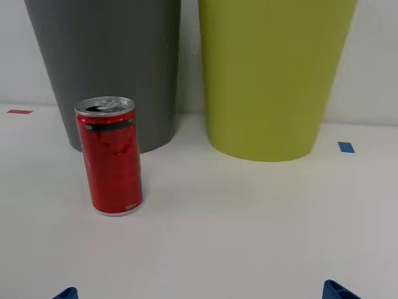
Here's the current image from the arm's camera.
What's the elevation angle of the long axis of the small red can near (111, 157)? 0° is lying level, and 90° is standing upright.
89 degrees
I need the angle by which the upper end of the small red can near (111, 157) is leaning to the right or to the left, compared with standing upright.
right by 1 degree
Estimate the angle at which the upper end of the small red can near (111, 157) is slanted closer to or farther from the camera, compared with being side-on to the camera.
closer by 27 degrees
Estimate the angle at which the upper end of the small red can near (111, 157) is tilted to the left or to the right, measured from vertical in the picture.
left by 8 degrees
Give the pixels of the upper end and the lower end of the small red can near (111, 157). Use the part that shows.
(103, 96) and (119, 215)
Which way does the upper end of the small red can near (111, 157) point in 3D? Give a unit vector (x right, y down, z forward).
[0.02, -0.90, -0.43]
